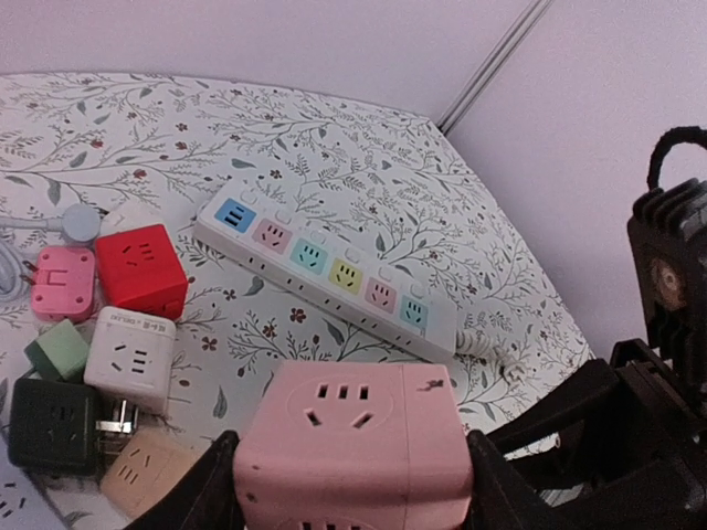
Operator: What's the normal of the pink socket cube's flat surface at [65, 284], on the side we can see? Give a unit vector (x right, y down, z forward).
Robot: x=0.46, y=-0.53, z=-0.71
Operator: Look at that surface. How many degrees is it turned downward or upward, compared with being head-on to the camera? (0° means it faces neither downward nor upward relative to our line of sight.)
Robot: up by 30°
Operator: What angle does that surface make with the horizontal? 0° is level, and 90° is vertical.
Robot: 2°
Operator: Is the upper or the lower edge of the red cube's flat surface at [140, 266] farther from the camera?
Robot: upper
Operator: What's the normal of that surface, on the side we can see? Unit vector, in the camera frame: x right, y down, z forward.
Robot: x=0.47, y=-0.57, z=-0.68
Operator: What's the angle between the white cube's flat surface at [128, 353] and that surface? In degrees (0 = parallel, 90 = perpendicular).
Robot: 2°
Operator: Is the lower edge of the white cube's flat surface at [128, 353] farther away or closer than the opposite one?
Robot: closer
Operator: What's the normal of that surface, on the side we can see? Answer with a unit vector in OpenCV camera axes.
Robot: x=0.47, y=-0.54, z=-0.70
